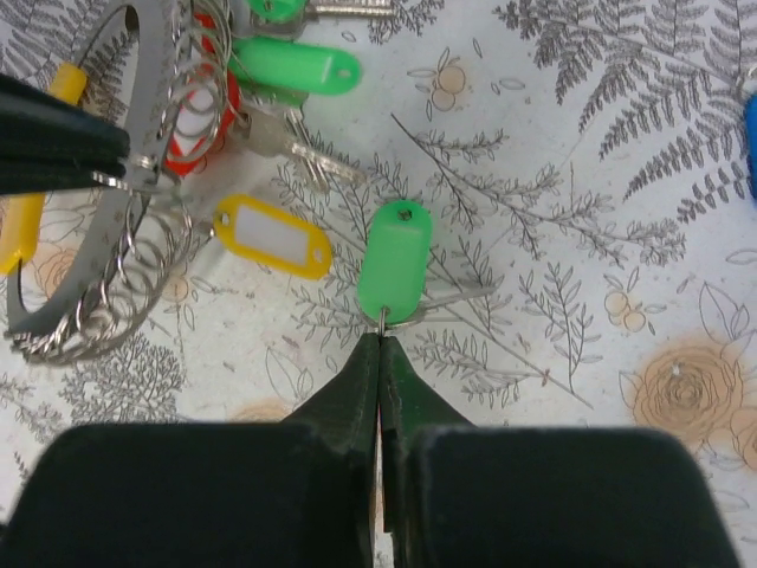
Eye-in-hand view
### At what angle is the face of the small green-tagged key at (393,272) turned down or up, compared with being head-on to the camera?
12° up

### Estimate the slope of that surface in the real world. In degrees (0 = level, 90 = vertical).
19°

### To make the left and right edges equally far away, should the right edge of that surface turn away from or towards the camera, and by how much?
turn it 7° away from the camera

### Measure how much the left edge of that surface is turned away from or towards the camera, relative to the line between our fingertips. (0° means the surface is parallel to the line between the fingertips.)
8° away from the camera

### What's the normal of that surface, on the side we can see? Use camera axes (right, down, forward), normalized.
x=-0.15, y=-0.18, z=-0.97

